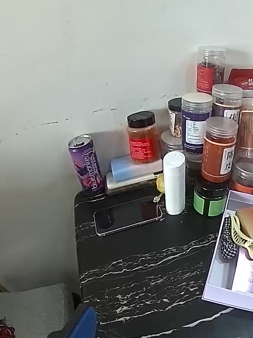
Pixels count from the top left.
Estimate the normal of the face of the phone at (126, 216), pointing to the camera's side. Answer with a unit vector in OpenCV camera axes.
[-0.15, -0.79, -0.59]

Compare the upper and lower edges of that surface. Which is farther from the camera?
Upper.

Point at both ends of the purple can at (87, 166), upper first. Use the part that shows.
(78, 136) and (96, 197)

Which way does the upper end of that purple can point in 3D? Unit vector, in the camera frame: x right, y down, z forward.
[-0.15, -0.82, -0.55]

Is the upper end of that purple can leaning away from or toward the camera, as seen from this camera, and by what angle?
Toward by 31 degrees.

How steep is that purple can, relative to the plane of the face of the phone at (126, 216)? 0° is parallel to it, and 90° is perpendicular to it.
87 degrees.

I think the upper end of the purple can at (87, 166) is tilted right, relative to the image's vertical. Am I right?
Nope.

